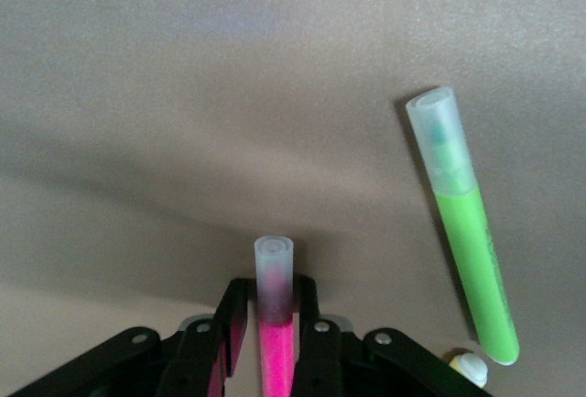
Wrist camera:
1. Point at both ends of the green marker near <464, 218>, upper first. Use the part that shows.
<427, 91> and <506, 365>
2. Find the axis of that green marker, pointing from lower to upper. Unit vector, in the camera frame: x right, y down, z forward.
[-0.40, -0.83, -0.39]
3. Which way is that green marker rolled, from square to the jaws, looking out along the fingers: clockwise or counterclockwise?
CCW
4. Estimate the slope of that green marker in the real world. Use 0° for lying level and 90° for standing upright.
2°
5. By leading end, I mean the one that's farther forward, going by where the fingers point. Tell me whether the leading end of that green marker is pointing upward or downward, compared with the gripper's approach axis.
down
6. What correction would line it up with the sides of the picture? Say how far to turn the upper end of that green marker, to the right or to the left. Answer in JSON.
{"turn": "right", "degrees": 16}
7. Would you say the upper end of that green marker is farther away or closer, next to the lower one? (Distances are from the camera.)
closer
